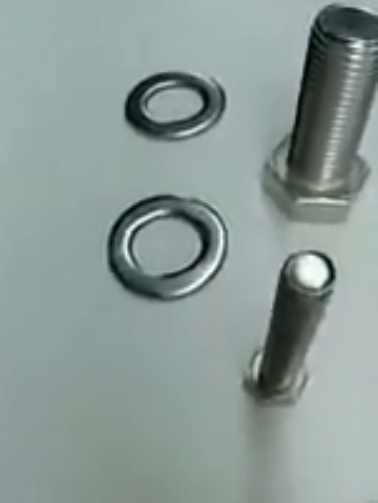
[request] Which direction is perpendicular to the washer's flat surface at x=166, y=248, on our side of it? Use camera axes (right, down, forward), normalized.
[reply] (-0.05, -0.52, -0.85)
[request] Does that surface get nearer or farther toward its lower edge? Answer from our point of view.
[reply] nearer
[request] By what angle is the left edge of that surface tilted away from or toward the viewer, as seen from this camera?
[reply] away by 6 degrees
